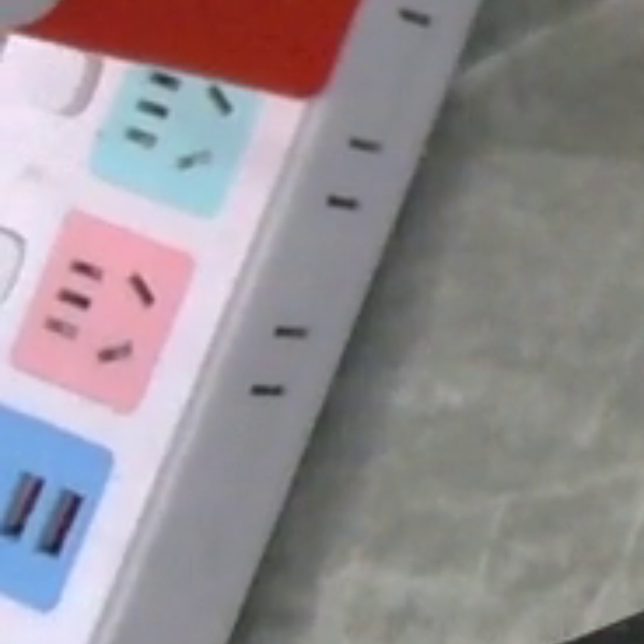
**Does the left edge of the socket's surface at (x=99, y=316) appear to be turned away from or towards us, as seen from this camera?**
away

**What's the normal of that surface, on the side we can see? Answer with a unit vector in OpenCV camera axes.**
x=-0.72, y=-0.09, z=-0.69

